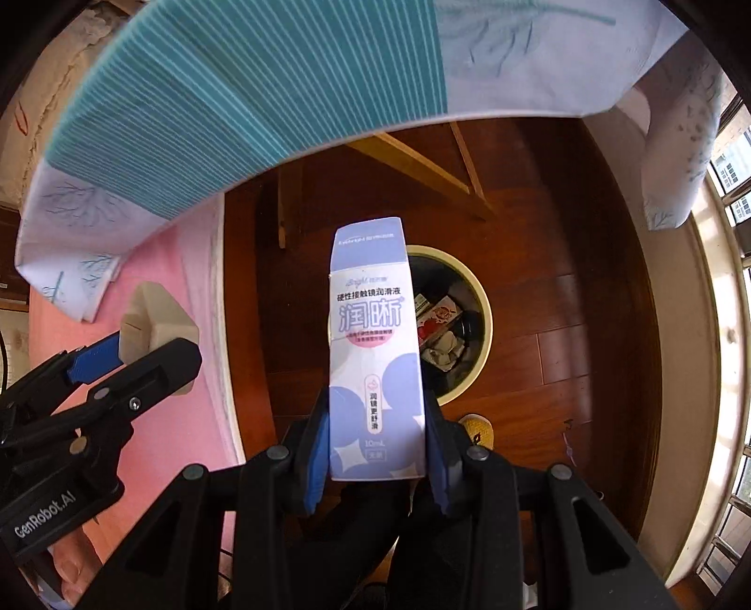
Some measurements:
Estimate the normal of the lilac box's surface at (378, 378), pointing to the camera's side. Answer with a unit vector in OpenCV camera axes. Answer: (-0.14, -0.36, -0.92)
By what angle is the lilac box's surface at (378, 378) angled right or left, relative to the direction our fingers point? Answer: left by 9°
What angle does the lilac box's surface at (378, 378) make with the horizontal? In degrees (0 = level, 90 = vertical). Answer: 16°
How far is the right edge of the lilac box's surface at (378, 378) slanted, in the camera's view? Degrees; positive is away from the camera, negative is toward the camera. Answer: -7
